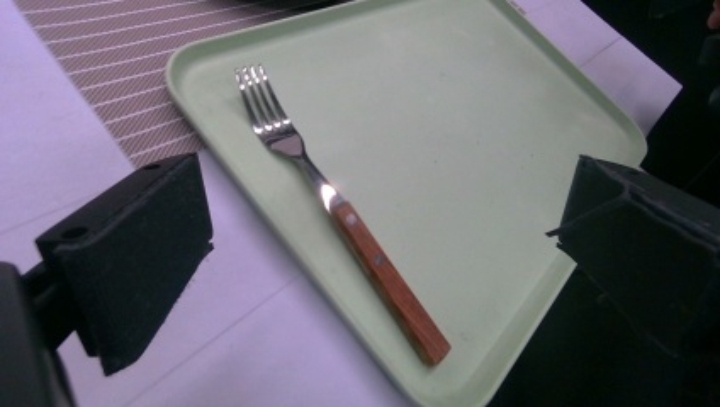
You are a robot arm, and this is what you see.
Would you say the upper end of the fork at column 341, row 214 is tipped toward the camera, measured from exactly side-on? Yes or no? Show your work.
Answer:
Ends: upper column 236, row 70; lower column 445, row 357
Axis, lower to upper (right, down, forward): [-0.58, -0.77, 0.26]
Result: No.
